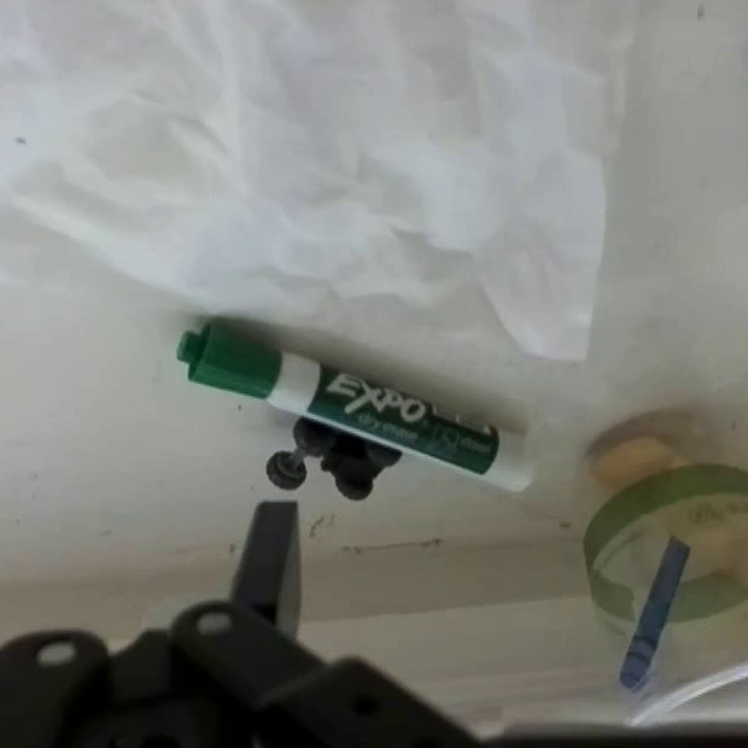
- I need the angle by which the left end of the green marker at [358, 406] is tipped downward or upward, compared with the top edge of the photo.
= up by 20°
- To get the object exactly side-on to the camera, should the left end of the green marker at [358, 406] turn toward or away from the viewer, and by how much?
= turn it away from the viewer by 21°
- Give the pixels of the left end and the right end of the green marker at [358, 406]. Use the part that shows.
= [180, 340] and [534, 472]
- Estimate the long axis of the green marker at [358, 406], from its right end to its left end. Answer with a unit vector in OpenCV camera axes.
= [-0.87, -0.34, -0.35]
